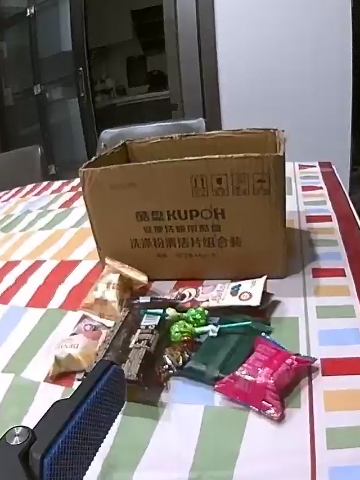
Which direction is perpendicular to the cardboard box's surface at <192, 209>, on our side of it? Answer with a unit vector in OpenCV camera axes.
[-0.25, 0.50, -0.83]
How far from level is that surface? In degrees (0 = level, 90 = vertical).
89 degrees
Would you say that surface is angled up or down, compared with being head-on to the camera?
down
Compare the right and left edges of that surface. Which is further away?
the left edge
